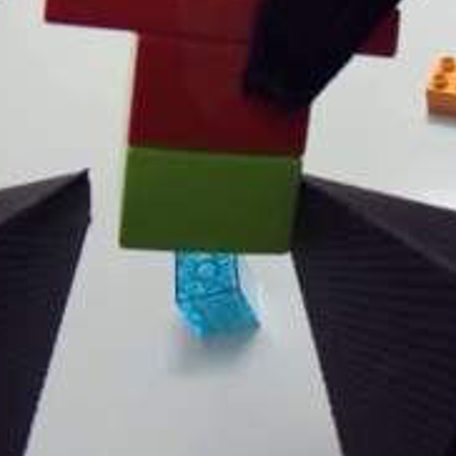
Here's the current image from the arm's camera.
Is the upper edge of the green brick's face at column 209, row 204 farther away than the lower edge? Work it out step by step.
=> Normal (right, down, forward): x=0.16, y=0.41, z=-0.90
Result: no
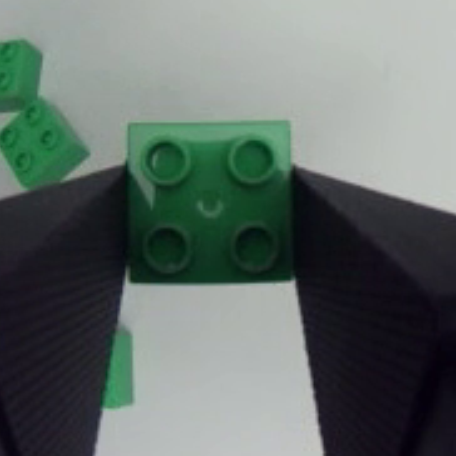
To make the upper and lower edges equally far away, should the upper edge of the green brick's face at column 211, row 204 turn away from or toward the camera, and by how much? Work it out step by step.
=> Normal (right, down, forward): x=0.03, y=0.09, z=-1.00
Result: turn it 3 degrees away from the camera
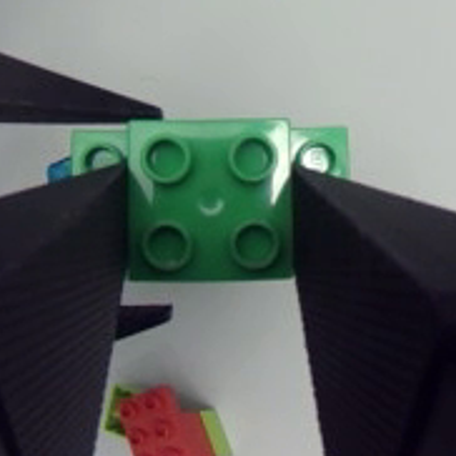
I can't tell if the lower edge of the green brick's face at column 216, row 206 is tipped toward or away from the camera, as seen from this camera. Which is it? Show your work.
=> Normal (right, down, forward): x=-0.03, y=0.21, z=-0.98
Result: away
